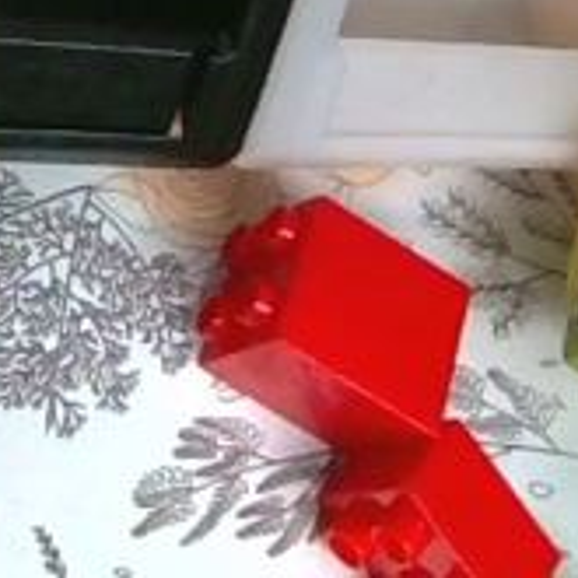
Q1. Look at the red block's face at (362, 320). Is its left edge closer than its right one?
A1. Yep

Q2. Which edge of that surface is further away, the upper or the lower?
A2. The upper edge

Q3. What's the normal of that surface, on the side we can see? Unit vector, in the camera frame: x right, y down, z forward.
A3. x=0.50, y=-0.20, z=-0.84

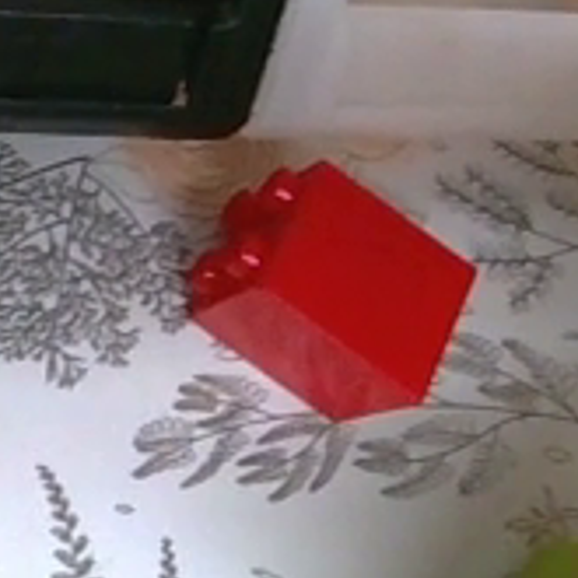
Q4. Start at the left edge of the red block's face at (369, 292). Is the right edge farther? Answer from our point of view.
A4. Yep

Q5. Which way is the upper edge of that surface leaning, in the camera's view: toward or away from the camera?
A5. Away from the camera

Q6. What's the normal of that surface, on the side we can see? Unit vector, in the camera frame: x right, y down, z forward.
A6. x=0.47, y=-0.21, z=-0.85

